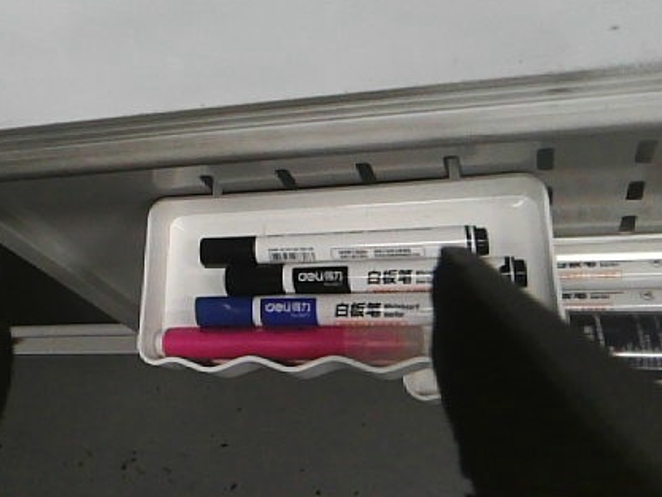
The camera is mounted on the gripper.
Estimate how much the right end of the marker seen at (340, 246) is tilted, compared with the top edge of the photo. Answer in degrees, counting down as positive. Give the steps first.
Ends: right (488, 239); left (200, 252)
Result: -3
